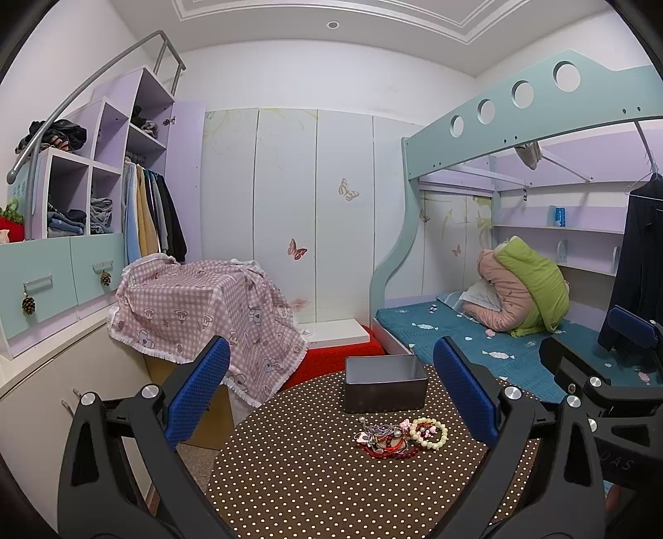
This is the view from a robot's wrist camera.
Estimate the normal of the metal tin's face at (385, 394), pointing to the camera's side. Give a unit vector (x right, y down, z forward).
x=-0.05, y=0.15, z=-0.99
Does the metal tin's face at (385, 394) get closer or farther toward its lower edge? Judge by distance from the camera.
Farther.
